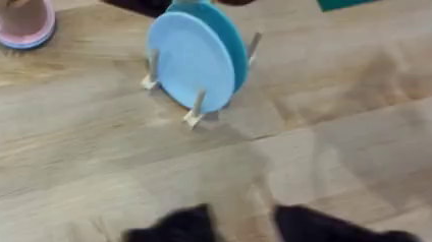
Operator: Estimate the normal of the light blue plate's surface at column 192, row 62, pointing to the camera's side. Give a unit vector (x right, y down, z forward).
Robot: x=-0.55, y=0.55, z=-0.63
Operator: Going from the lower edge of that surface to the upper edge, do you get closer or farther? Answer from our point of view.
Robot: closer
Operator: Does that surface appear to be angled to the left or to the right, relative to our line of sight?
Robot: left
